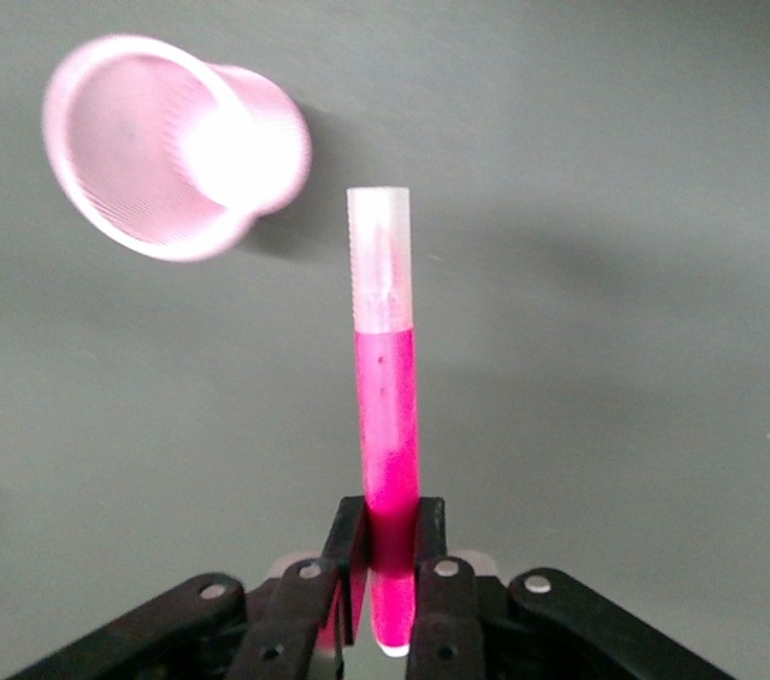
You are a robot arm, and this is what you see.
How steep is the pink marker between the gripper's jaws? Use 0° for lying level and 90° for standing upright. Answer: 15°.
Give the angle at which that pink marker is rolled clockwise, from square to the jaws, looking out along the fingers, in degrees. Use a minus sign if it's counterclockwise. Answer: -1
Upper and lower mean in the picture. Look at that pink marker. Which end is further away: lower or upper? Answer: The lower end.
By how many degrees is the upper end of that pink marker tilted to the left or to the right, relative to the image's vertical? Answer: 3° to the left.
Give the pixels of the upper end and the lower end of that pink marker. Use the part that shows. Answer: (375, 188) and (401, 655)
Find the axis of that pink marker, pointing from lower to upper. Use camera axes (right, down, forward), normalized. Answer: (-0.05, -0.99, -0.12)
